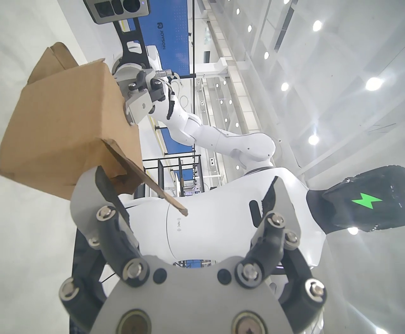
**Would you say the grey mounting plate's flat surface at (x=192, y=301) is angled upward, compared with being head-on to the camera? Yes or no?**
Yes.

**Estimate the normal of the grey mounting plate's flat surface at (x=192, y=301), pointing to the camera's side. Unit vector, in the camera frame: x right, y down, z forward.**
[0.03, -0.80, -0.60]

